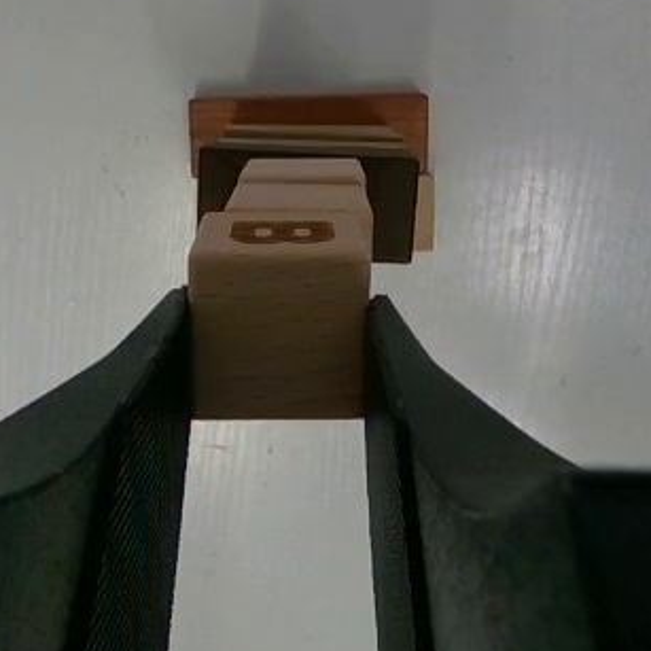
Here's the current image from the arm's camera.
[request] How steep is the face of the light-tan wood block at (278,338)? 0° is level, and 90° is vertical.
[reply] 5°
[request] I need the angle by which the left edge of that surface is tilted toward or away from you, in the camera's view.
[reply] 1° toward
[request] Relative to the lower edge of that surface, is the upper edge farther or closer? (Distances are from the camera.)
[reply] closer
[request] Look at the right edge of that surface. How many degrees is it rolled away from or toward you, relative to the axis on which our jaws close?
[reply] 4° away
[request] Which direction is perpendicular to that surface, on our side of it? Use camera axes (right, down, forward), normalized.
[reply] x=0.07, y=0.28, z=-0.96
